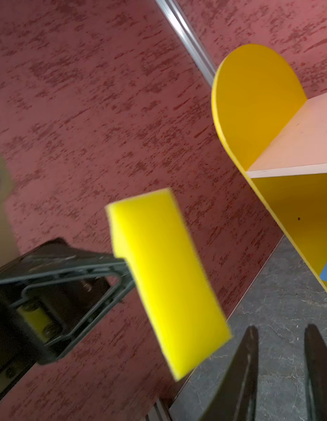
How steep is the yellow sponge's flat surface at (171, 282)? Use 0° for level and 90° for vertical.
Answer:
67 degrees
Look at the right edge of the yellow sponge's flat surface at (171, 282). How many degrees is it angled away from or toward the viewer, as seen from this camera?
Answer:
Away by 5 degrees
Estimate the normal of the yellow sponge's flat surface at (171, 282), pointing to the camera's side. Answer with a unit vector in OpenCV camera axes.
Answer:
(0.07, -0.28, -0.96)
